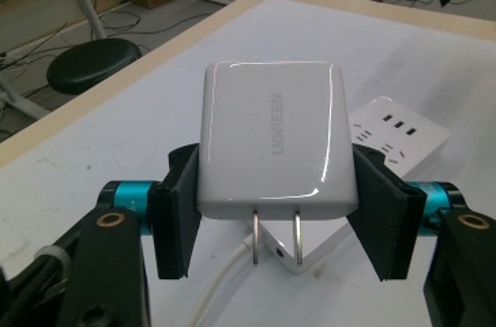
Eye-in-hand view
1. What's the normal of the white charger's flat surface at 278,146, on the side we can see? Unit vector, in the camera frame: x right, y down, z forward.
[-0.02, -0.37, -0.93]
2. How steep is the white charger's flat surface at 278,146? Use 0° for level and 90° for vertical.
20°.
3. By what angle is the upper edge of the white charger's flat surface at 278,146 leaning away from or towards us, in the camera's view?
25° away.
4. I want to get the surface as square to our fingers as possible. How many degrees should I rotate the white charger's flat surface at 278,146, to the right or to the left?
Turn it 2° right.
